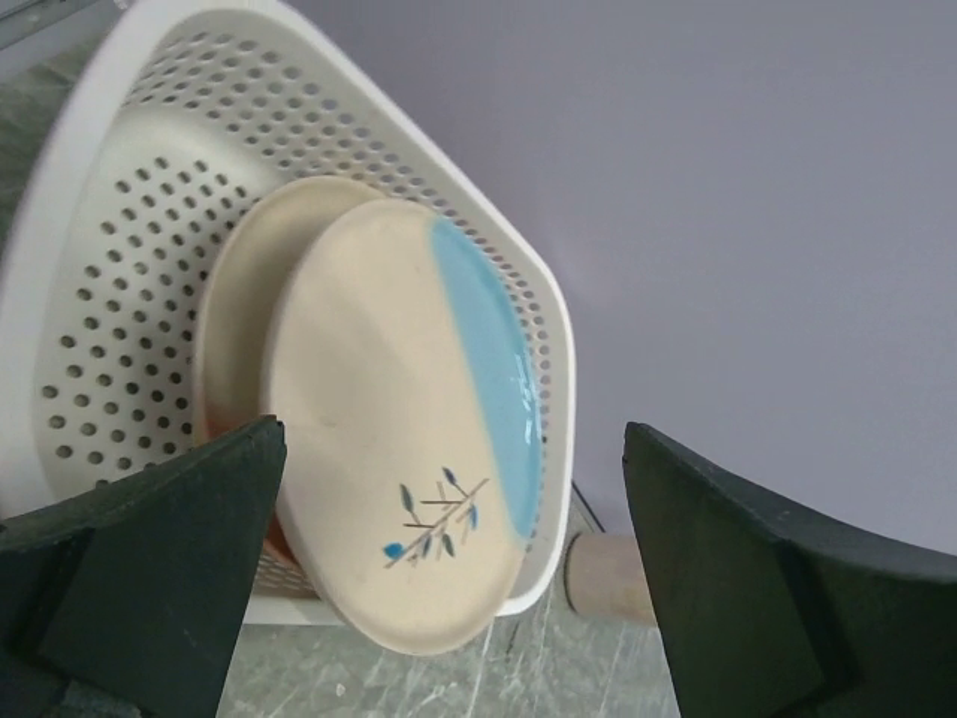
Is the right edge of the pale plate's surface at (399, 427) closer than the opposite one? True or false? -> False.
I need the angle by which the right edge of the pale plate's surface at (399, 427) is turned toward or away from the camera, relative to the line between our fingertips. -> 56 degrees away from the camera.
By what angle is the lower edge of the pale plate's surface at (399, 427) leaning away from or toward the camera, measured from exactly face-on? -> 4 degrees toward the camera.
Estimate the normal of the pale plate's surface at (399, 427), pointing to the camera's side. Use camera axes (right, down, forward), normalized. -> [0.83, -0.11, -0.54]
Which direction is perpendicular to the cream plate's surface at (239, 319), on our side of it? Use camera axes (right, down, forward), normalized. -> [0.90, -0.07, -0.42]
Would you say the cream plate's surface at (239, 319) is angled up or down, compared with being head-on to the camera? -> Up.
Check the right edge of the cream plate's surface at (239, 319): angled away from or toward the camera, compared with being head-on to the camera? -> Away from the camera.
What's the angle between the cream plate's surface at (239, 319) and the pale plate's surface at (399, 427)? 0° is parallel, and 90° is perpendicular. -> 8 degrees.
